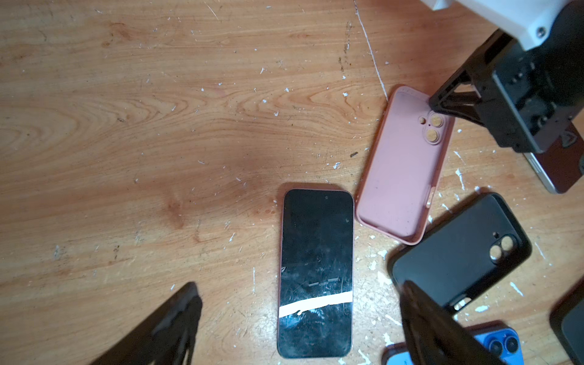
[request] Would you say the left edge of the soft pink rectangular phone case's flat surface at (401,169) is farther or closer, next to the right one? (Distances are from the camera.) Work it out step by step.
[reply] Normal (right, down, forward): (0.08, -0.07, -0.99)
Result: Closer.
